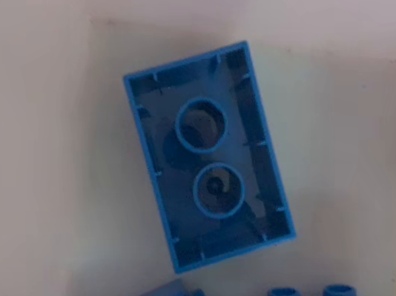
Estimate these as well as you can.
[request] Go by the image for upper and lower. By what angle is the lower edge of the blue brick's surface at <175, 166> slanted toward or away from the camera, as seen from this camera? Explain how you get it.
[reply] Normal (right, down, forward): x=0.01, y=0.00, z=-1.00
Result: 2 degrees away
